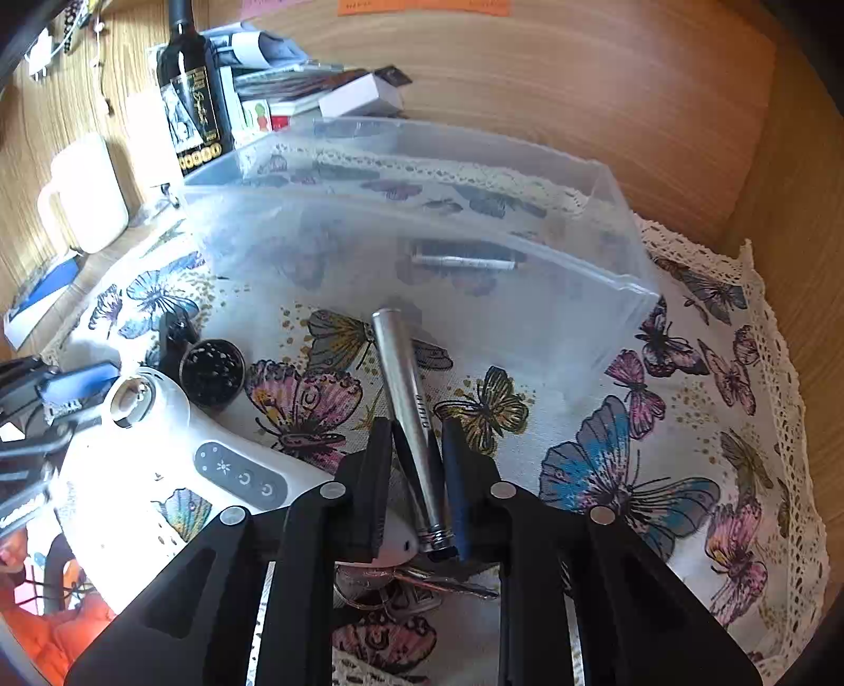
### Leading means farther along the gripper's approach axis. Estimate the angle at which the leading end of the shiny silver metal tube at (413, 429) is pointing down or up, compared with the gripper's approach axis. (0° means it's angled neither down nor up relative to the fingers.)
46° up.

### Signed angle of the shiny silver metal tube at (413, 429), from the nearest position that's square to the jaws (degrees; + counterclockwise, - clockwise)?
16

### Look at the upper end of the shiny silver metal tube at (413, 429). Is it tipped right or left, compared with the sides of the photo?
Left.

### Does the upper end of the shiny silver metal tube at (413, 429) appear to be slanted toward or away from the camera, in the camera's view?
Away from the camera.

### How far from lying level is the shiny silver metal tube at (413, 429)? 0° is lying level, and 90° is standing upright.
8°.

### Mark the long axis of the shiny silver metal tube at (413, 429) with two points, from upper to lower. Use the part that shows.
(388, 307) and (439, 549)

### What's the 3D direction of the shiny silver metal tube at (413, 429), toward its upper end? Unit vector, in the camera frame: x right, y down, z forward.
(-0.21, -0.84, 0.49)

